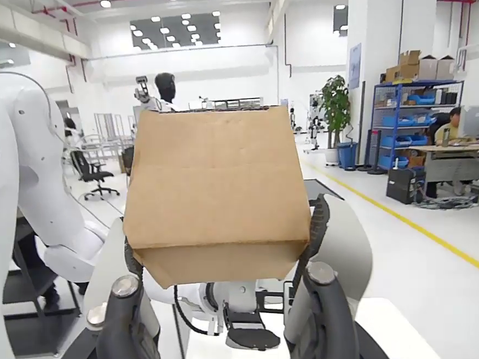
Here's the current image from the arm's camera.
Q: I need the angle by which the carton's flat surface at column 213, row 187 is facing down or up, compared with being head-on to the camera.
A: Up by 30°.
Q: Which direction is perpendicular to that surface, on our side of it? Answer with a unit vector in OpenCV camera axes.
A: (0.00, -0.53, -0.85)
